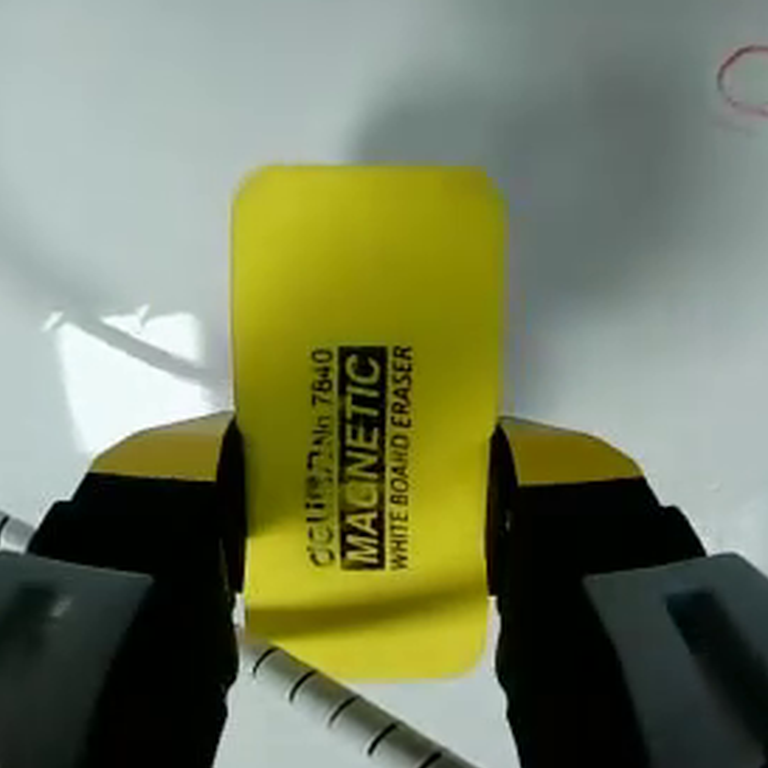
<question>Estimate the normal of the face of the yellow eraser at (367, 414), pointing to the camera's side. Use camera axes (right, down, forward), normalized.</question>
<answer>[0.03, 0.23, -0.97]</answer>
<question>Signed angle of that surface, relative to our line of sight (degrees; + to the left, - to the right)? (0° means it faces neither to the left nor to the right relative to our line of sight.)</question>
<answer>0</answer>
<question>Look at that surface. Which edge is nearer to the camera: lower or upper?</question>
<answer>upper</answer>
